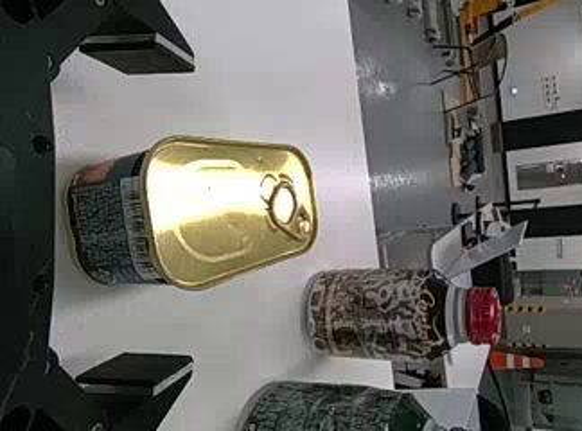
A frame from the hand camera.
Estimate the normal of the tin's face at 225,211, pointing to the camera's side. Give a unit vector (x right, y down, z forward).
(0.80, -0.09, -0.60)

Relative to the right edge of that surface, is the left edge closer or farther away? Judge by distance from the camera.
closer

